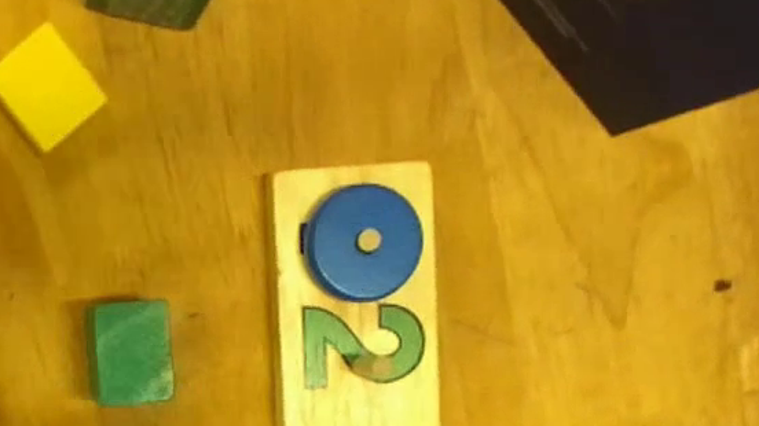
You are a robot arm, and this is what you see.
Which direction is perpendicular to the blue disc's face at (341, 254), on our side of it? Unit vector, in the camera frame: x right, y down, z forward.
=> x=0.30, y=-0.19, z=-0.93
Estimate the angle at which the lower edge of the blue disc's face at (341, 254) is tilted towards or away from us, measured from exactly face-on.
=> 9 deg towards
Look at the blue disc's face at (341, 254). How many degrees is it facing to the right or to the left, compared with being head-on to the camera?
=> 16 deg right
